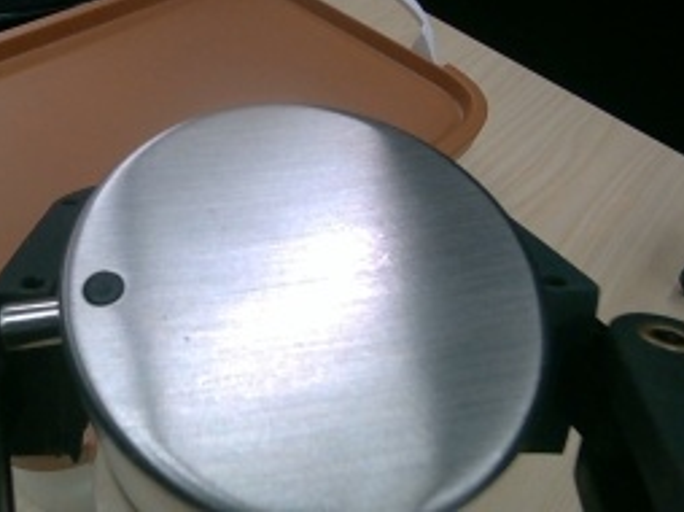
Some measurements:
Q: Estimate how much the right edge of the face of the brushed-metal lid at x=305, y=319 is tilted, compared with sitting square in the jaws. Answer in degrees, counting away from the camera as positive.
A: 1
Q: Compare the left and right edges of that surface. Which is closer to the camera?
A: the left edge
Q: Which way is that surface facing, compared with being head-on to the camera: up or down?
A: up
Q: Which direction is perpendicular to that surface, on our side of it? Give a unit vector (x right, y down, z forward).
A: x=0.18, y=-0.58, z=-0.80
